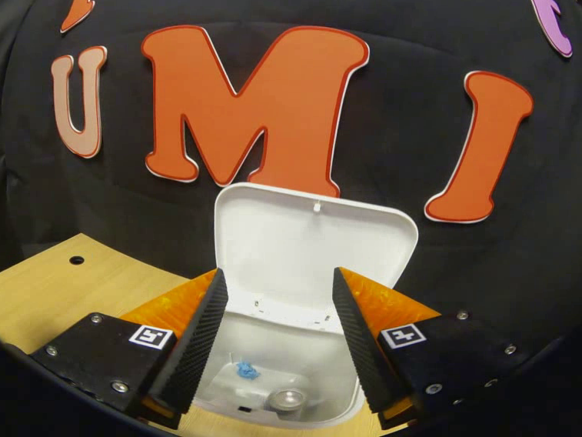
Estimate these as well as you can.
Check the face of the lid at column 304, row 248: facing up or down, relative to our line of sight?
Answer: Down
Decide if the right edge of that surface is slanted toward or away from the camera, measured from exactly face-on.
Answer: Toward
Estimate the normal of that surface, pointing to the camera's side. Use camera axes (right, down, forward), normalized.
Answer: x=-0.25, y=0.47, z=-0.85
